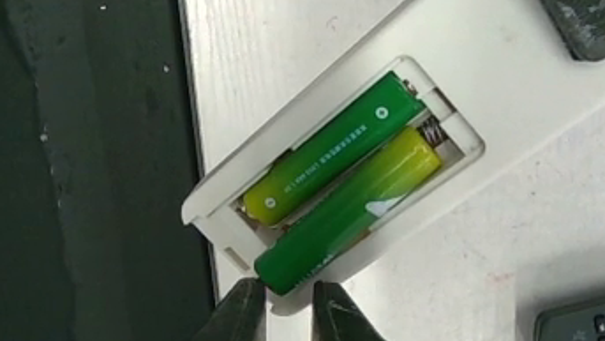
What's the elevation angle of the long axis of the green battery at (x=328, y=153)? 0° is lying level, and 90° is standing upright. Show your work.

Ends: right (x=410, y=89); left (x=248, y=216)
Axis, left to right (right, down, forward): x=0.71, y=-0.56, z=-0.43
Up: x=-0.05, y=0.25, z=-0.97
Result: 14 deg

